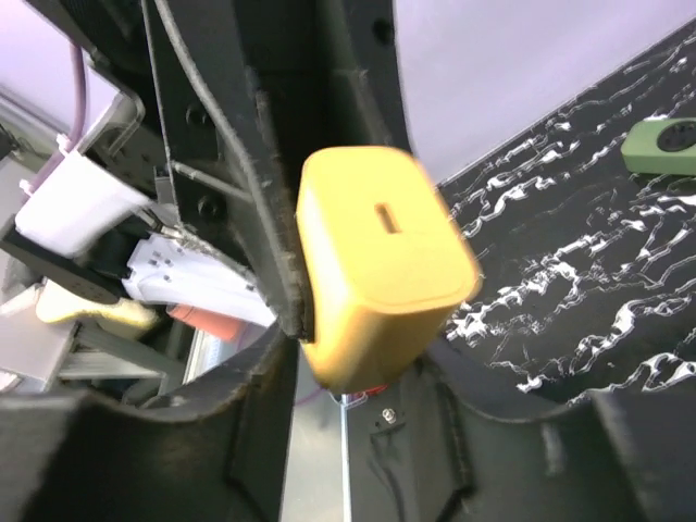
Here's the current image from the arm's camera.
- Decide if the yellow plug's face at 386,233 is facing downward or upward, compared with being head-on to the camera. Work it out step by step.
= Normal (right, down, forward): (0.04, -0.52, -0.85)
Result: Up
